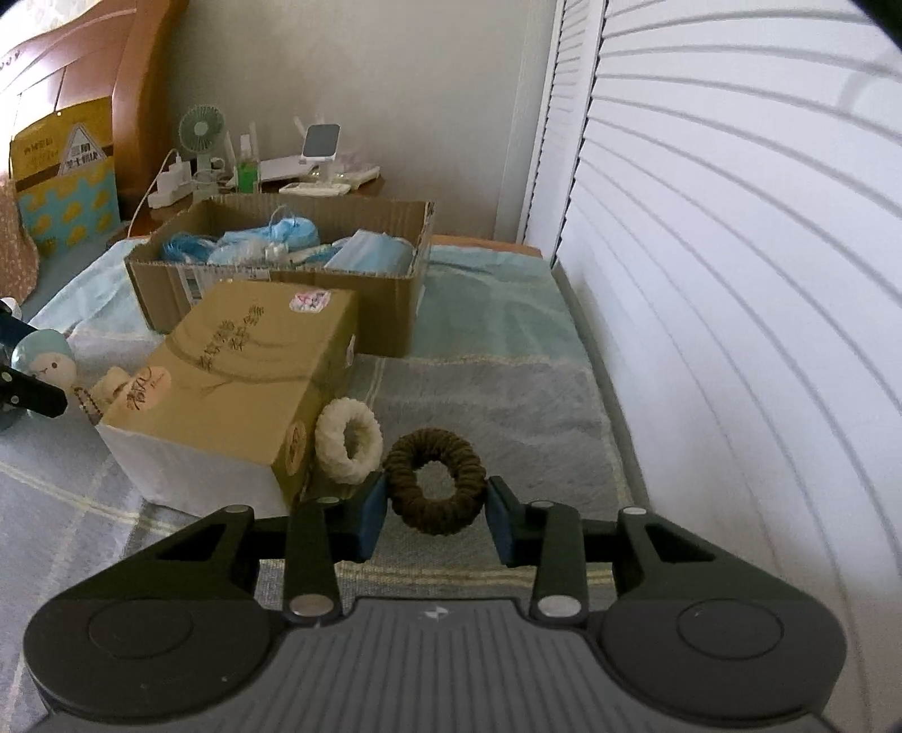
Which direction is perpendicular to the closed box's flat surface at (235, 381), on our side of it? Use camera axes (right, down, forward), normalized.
[0.14, -0.76, -0.64]
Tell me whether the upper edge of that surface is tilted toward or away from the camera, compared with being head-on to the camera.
Away
